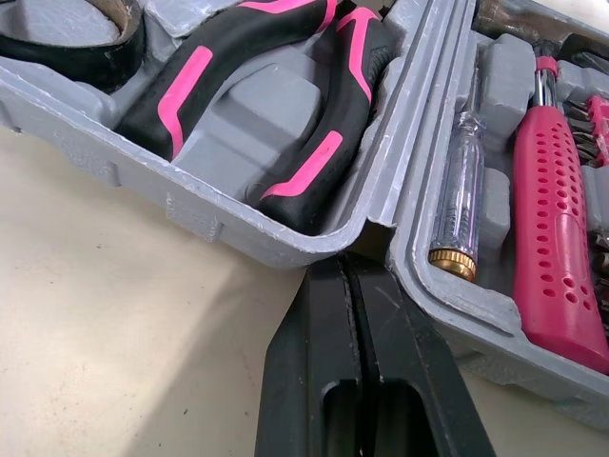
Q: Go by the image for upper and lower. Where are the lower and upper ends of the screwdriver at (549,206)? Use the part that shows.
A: (559,367) and (538,42)
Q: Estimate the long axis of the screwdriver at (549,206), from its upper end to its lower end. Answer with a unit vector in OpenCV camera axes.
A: x=-0.35, y=0.72, z=-0.60
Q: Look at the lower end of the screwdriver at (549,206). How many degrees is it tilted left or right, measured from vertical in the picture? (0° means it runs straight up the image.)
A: right by 4°
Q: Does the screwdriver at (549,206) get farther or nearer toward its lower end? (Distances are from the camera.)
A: nearer
